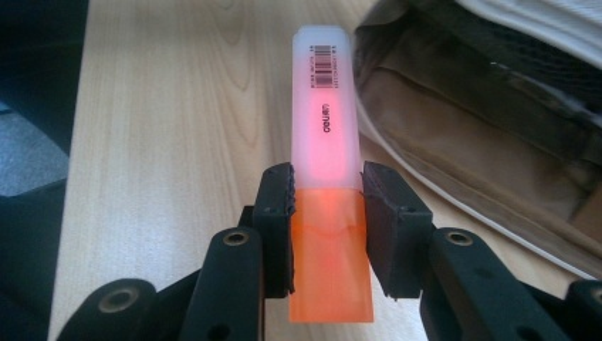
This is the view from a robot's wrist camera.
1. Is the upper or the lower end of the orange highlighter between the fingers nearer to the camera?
Lower
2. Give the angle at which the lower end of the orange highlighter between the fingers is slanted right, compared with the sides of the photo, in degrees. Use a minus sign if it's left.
4
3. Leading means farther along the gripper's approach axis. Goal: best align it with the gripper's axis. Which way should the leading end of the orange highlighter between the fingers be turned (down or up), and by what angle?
Turn it down by 40°
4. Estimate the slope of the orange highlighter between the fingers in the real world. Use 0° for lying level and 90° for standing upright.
5°
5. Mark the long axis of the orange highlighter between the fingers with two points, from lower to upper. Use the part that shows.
[337, 322] and [316, 25]
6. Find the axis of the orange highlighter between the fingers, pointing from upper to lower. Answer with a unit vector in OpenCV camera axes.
x=0.01, y=0.85, z=-0.53
